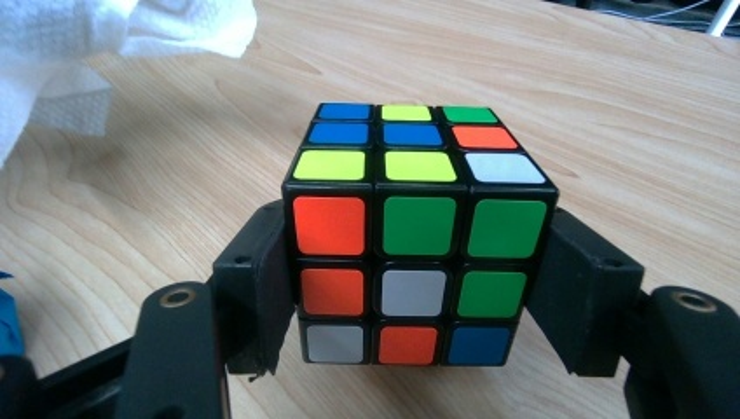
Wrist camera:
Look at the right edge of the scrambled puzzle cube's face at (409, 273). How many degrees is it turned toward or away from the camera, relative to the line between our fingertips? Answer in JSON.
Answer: {"direction": "toward", "degrees": 2}
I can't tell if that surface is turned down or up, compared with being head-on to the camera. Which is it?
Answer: Down.
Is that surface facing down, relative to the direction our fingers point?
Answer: Yes.
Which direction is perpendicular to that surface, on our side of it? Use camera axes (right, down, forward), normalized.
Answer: x=-0.03, y=0.48, z=-0.88
